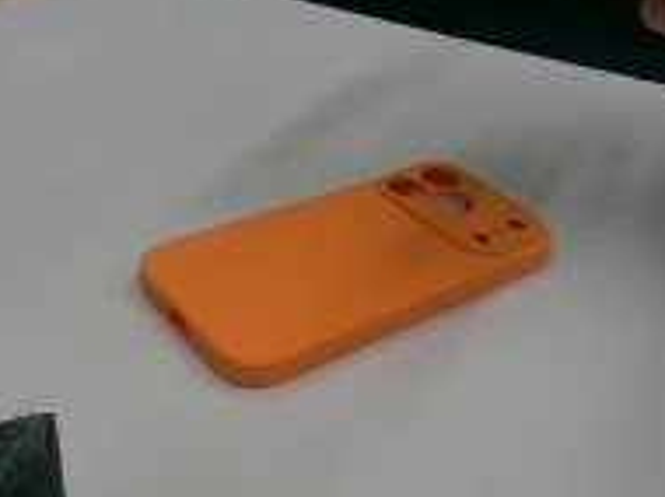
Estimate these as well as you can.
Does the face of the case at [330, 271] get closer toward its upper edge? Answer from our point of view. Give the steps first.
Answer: Normal (right, down, forward): [0.07, -0.83, -0.56]
Result: No
